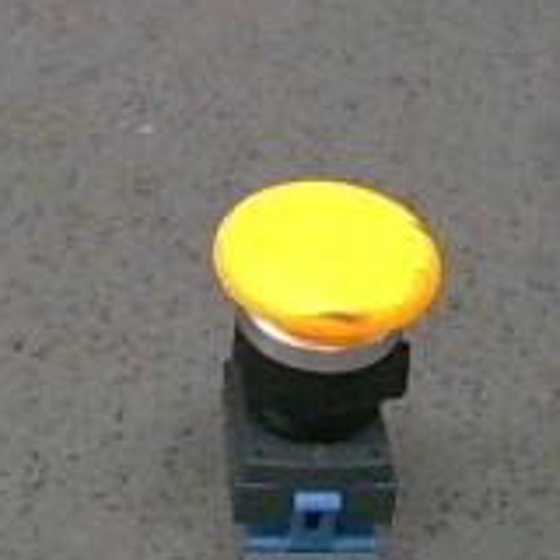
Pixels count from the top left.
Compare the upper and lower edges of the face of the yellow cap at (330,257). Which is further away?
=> The upper edge.
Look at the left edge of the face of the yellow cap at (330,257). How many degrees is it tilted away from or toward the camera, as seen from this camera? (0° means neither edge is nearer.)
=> Toward the camera by 6 degrees.
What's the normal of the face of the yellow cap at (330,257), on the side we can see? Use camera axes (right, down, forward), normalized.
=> (0.05, -0.72, -0.69)
